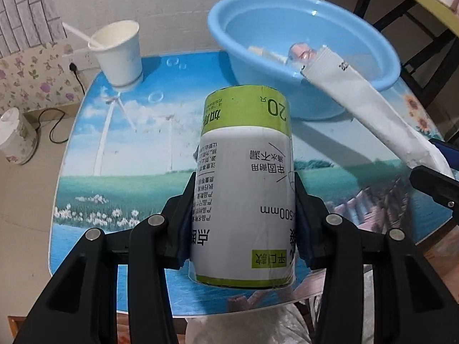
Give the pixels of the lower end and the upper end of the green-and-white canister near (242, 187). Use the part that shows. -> (238, 288) and (246, 85)
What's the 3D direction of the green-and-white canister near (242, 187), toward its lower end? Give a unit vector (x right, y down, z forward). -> [-0.07, 0.95, -0.29]
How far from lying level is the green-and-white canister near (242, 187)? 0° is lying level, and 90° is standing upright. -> 9 degrees
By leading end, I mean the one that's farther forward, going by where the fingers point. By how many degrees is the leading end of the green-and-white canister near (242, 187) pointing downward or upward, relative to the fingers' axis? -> up by 45 degrees
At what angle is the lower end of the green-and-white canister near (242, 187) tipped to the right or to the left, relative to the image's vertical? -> left by 2 degrees
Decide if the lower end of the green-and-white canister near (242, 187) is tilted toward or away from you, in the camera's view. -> toward
